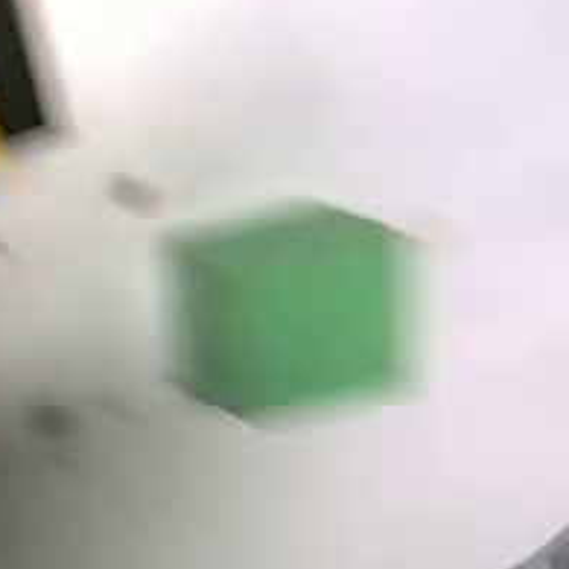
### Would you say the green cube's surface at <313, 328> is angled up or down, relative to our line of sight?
Down.

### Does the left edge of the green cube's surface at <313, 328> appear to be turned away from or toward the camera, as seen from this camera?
Toward the camera.

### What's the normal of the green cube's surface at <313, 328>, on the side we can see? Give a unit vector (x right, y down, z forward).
x=0.45, y=0.30, z=-0.84

